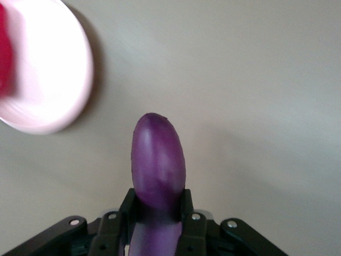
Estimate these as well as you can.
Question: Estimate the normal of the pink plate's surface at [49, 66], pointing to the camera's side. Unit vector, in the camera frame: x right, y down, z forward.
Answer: (-0.20, 0.16, -0.97)

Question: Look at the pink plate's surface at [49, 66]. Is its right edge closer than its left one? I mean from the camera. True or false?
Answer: True

